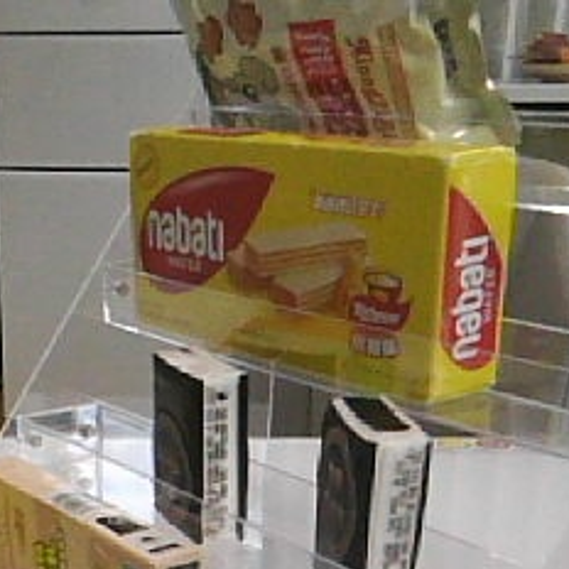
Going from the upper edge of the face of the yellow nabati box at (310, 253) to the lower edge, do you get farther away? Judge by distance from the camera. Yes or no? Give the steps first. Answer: Normal (right, down, forward): [-0.75, 0.13, -0.65]
Result: yes
